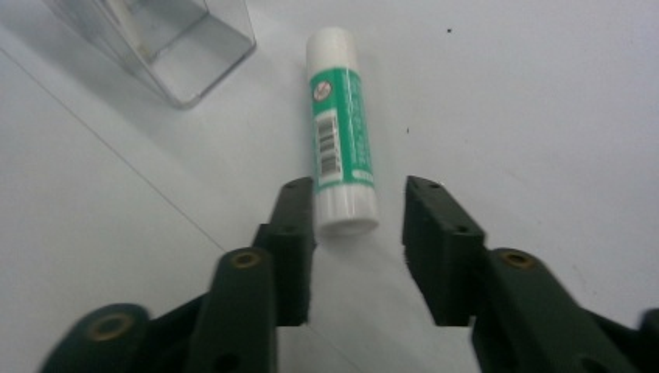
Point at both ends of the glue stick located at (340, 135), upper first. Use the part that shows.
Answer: (329, 28) and (350, 234)
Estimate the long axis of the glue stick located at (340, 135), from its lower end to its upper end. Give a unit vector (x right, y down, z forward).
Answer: (-0.08, -0.95, 0.31)
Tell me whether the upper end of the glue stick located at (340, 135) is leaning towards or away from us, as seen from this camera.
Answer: Away
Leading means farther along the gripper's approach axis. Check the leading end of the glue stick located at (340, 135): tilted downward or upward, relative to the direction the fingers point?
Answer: Up
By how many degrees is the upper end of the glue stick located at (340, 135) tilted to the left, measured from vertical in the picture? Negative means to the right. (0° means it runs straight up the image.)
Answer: 6
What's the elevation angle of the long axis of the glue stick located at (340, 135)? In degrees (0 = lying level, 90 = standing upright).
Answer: 5 degrees
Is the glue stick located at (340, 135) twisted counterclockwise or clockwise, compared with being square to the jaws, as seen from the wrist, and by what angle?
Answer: CCW by 6 degrees
